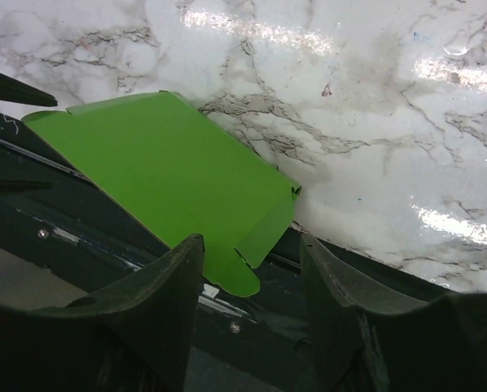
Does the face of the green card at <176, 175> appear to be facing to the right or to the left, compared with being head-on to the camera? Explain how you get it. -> Normal (right, down, forward): (0.42, -0.67, -0.61)
Result: right
